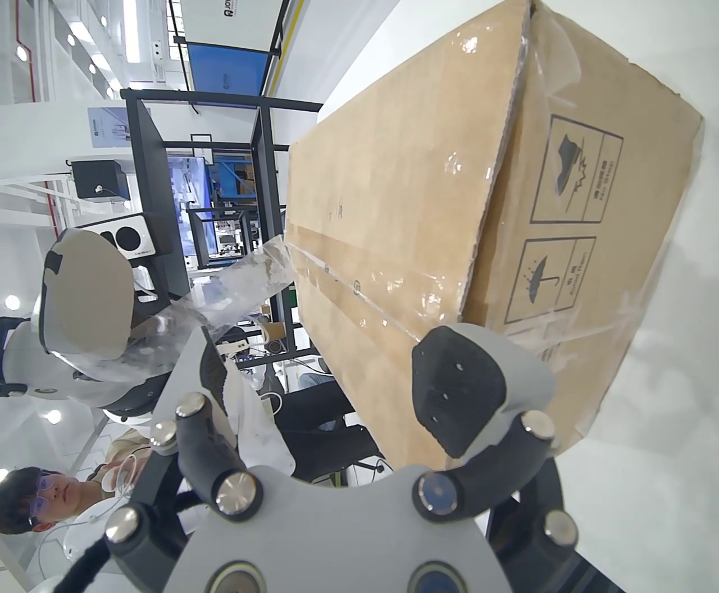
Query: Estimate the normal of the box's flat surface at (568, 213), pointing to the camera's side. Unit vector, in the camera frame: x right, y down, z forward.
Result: [0.40, 0.37, -0.84]
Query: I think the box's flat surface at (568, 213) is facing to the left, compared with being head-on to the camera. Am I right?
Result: no
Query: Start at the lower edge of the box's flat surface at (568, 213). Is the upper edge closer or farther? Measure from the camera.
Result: closer
